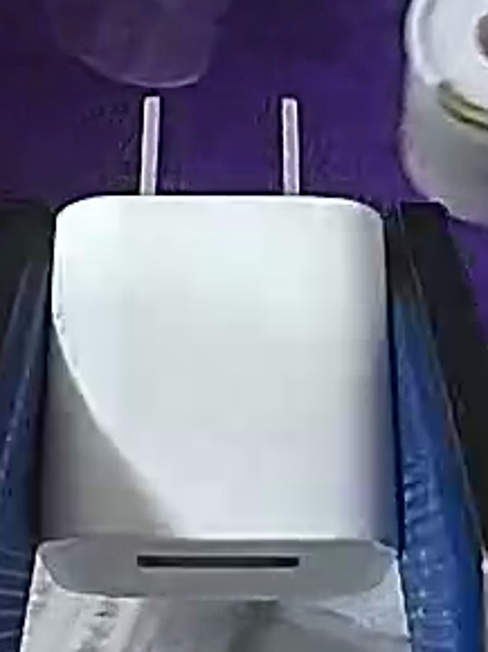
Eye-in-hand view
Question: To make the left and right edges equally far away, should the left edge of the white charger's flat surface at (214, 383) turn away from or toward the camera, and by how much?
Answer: Turn it 2° toward the camera.

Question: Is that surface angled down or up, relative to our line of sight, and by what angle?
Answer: 12° up.

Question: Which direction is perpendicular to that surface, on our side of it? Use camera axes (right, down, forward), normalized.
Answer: x=-0.02, y=-0.24, z=-0.97

